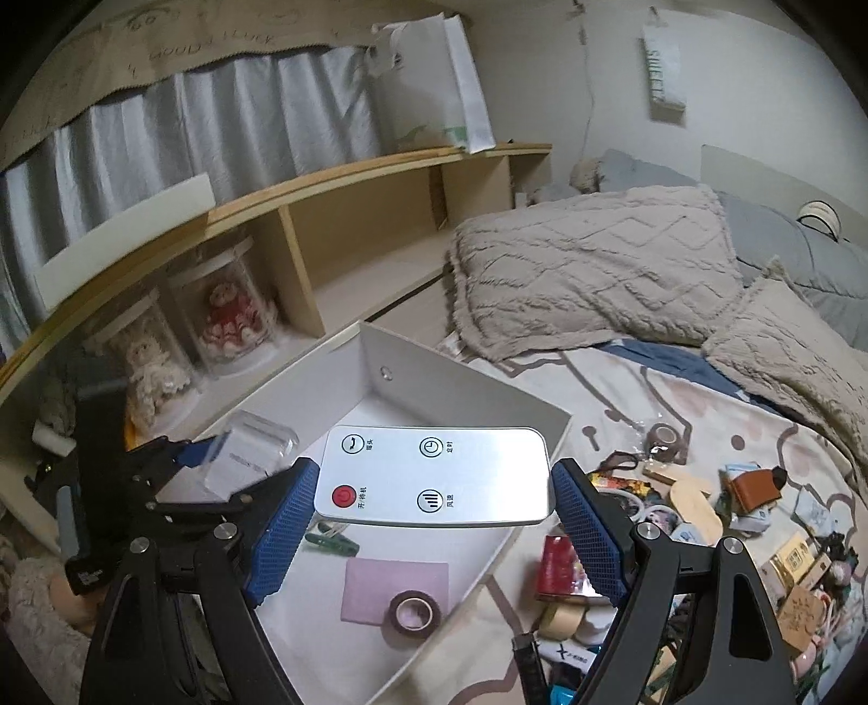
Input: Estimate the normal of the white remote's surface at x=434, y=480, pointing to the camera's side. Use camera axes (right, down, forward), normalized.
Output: (-0.01, -0.65, -0.76)
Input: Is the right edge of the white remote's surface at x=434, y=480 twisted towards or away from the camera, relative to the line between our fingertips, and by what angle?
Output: 0 deg.
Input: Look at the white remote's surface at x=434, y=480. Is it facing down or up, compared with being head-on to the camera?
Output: Up.
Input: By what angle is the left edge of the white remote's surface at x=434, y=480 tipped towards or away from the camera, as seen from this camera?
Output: 1 deg away.
